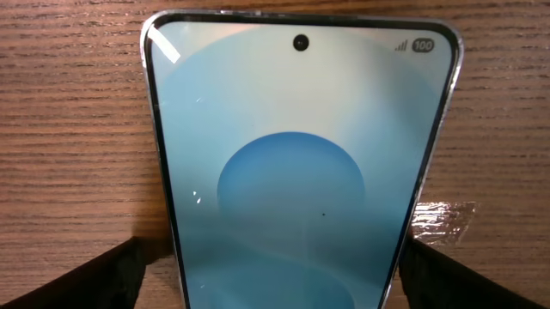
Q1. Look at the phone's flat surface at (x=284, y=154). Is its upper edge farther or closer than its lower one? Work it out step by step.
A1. Normal (right, down, forward): [0.00, 0.43, -0.90]
Result: closer

